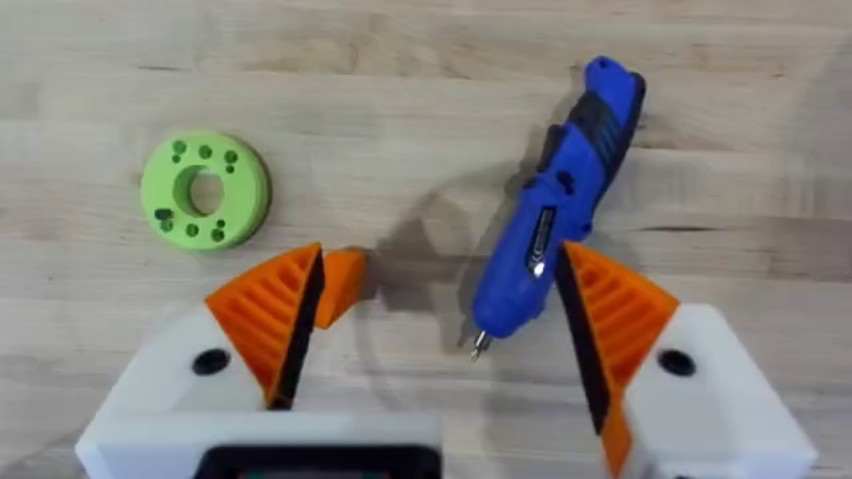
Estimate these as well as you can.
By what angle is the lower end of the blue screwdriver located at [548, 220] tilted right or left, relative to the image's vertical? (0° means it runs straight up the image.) 28 degrees left
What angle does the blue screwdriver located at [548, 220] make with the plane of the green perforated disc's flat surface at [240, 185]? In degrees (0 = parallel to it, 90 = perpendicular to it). 4 degrees
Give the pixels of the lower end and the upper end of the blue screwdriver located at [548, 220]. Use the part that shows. [473, 360] and [630, 66]
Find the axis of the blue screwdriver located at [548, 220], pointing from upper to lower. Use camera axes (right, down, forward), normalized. [-0.47, 0.88, 0.00]
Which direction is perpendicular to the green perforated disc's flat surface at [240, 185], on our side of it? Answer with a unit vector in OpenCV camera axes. [-0.05, 0.05, -1.00]
